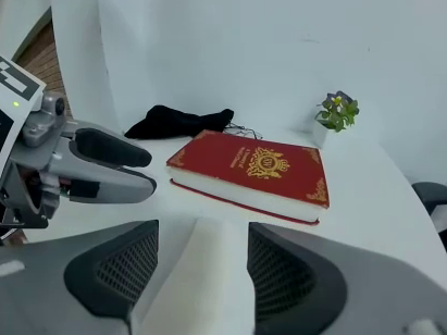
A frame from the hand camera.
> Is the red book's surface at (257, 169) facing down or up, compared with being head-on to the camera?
up
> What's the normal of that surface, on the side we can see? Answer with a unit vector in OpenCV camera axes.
[0.02, -0.81, -0.58]
